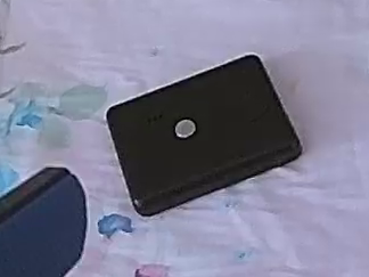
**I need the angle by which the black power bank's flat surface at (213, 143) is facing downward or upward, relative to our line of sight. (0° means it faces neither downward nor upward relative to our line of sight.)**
32 degrees upward

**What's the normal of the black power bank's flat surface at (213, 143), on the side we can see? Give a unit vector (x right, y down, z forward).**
x=-0.20, y=-0.52, z=-0.83

